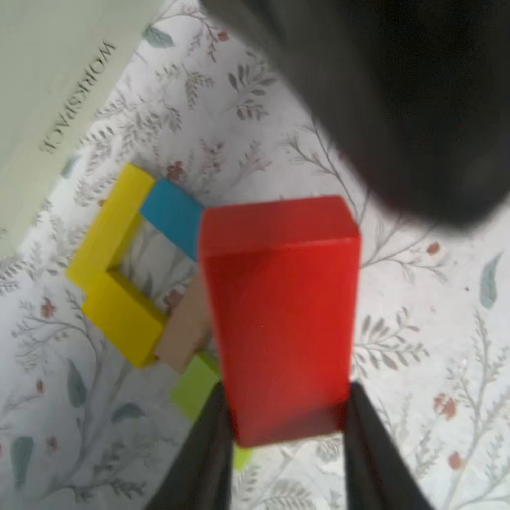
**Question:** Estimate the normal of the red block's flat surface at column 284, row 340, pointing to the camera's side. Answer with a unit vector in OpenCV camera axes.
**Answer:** (0.00, 0.56, -0.83)

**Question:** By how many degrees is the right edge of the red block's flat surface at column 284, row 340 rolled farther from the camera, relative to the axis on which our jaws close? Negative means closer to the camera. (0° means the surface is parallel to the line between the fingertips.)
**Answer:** 5

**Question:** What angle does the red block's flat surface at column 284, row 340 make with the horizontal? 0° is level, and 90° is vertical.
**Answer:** 42°.

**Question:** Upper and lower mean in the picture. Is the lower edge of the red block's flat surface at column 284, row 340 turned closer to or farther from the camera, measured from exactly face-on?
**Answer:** Farther.

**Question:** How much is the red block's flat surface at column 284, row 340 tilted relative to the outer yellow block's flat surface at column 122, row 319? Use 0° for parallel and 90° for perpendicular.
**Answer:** 42°.

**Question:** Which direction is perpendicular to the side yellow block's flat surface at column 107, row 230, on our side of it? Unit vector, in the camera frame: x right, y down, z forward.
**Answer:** (-0.31, -0.06, -0.95)

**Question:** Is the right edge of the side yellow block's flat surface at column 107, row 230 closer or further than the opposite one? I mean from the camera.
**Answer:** Closer.

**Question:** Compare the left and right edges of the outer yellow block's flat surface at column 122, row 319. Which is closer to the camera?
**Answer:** The right edge.

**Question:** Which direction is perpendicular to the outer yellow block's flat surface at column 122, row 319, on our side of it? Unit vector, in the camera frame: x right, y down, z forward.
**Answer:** (-0.30, -0.09, -0.95)

